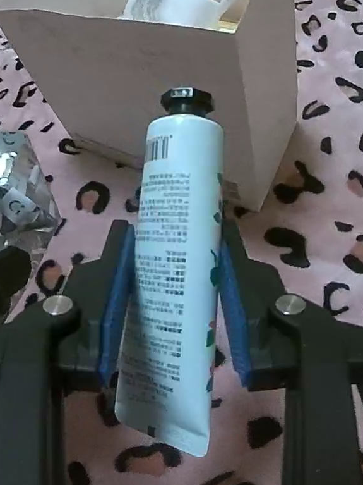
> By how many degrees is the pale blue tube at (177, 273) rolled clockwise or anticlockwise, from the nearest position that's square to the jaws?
clockwise by 6 deg
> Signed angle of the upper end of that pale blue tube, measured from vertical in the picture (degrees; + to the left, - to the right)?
-5
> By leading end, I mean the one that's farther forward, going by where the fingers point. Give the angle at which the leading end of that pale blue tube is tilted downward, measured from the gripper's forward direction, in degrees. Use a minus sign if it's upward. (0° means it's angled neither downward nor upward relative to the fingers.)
-59
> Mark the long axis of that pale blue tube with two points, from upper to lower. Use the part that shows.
(192, 88) and (158, 455)
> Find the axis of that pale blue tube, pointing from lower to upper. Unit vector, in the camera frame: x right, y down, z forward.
x=0.09, y=-1.00, z=-0.01
